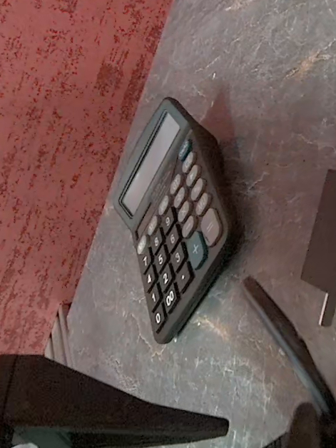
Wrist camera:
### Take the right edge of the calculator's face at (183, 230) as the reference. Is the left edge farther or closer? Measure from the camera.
Farther

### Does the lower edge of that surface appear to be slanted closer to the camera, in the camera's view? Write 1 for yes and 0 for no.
1

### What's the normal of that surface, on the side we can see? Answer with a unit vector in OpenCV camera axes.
x=-0.89, y=-0.12, z=-0.44

